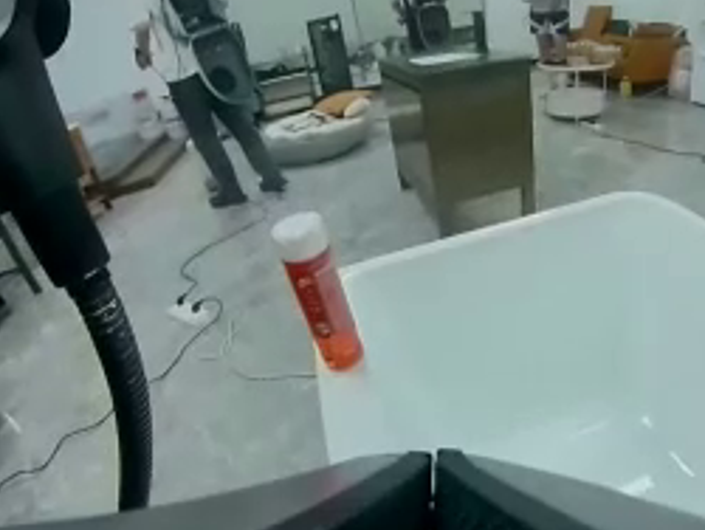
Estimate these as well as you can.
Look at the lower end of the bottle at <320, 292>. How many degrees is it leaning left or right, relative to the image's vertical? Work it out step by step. Ends: lower <350, 369>; upper <291, 214>
Result: 21 degrees right.
